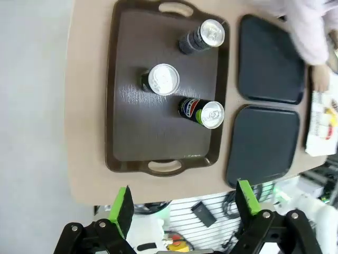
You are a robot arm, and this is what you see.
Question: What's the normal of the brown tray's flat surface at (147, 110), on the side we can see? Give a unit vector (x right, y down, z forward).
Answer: x=0.31, y=0.22, z=-0.93

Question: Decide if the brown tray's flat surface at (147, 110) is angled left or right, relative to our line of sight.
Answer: right

